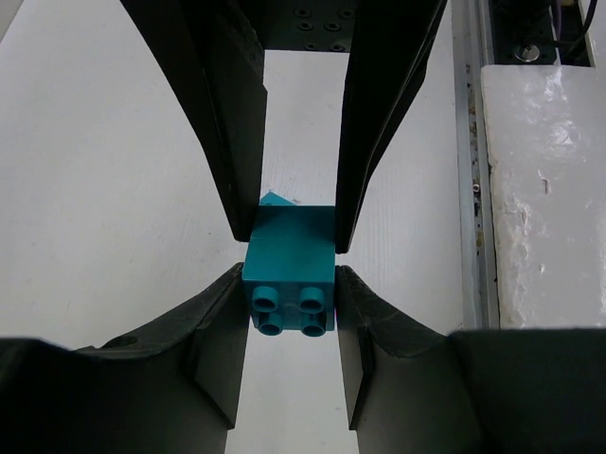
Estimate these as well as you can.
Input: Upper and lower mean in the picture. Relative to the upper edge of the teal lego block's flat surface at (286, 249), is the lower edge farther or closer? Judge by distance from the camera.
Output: closer
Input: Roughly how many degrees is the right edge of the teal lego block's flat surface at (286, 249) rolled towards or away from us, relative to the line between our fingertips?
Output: 3 degrees towards
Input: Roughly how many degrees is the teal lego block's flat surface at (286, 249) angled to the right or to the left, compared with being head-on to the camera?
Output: 8 degrees left
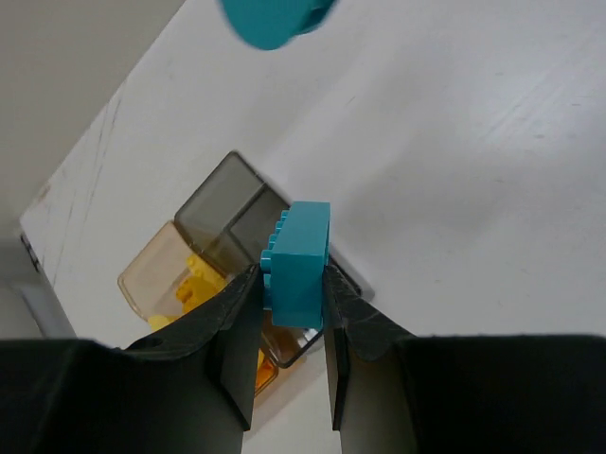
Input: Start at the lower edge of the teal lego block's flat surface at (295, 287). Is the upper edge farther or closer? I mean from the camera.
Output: closer
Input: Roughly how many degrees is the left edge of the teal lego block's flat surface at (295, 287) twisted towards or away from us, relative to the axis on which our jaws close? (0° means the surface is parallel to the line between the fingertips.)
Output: 4 degrees away
